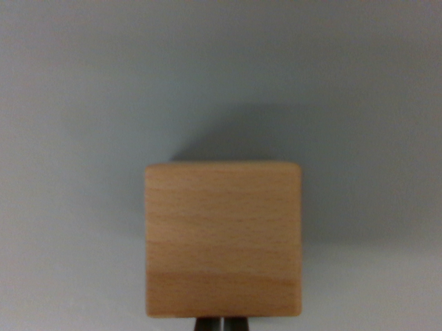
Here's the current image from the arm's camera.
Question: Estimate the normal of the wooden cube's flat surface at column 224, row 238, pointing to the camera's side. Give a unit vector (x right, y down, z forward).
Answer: [-0.05, 0.03, -1.00]

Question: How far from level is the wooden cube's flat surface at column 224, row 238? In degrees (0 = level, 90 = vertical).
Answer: 3 degrees

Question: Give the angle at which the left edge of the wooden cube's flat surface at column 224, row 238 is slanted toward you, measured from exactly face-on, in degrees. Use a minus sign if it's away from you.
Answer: -2

